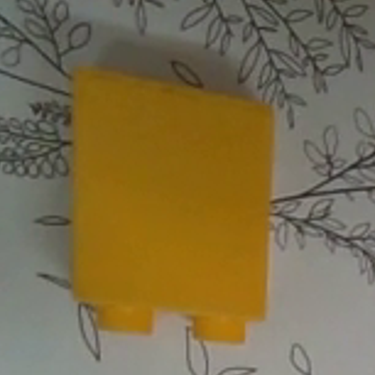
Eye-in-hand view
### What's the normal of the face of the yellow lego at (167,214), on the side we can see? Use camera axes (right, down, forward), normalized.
x=0.01, y=-0.12, z=-0.99

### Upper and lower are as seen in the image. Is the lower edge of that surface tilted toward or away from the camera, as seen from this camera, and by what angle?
6° toward

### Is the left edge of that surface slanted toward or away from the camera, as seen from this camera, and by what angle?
1° away

